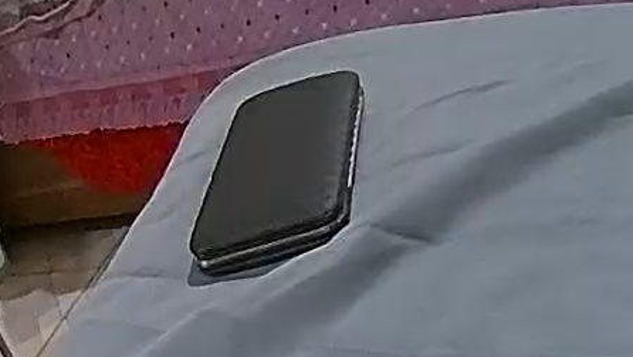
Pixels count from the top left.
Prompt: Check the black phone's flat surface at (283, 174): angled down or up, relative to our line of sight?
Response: up

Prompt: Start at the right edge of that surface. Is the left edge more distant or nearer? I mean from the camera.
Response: more distant

